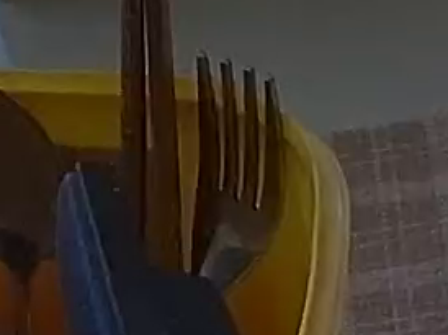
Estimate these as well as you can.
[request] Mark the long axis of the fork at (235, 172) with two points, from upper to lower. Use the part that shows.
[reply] (239, 56) and (228, 288)
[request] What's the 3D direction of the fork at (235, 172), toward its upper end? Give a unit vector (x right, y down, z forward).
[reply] x=0.02, y=-0.88, z=-0.48
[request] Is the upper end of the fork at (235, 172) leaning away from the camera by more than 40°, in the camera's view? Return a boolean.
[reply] false
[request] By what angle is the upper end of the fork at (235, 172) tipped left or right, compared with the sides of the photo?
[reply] right by 2°
